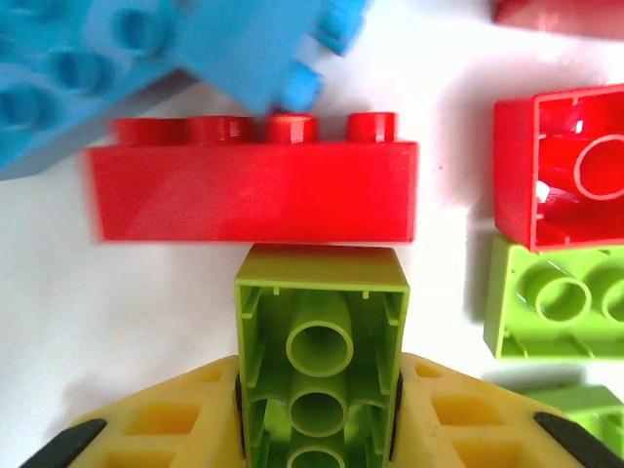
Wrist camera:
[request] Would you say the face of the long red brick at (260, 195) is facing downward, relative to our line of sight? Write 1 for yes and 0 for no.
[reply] 1
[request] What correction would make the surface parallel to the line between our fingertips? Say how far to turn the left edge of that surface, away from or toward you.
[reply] turn it toward me by 3°
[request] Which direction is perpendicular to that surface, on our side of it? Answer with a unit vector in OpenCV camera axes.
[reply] [-0.06, 0.29, -0.96]
